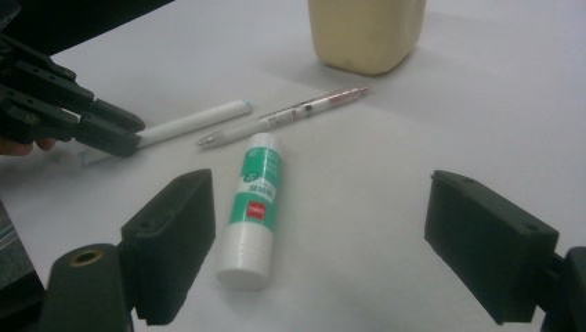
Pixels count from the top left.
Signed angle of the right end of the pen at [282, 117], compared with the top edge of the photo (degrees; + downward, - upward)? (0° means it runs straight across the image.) -19
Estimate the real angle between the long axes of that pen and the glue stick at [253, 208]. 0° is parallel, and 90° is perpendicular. 68 deg
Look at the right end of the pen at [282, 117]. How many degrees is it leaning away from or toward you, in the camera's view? away by 9 deg
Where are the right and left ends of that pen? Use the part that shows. [368, 88] and [198, 145]
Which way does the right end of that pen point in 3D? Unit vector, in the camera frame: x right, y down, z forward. [0.93, -0.34, 0.12]
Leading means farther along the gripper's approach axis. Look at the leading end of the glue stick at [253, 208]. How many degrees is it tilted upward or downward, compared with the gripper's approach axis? up by 31 deg
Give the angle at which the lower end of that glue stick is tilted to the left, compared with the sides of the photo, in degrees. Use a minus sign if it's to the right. 9
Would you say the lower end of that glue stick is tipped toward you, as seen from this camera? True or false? true
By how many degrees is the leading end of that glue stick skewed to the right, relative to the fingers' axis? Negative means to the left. 3
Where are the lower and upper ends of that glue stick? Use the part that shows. [241, 289] and [265, 133]
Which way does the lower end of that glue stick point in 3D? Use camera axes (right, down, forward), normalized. [-0.05, 0.74, -0.67]
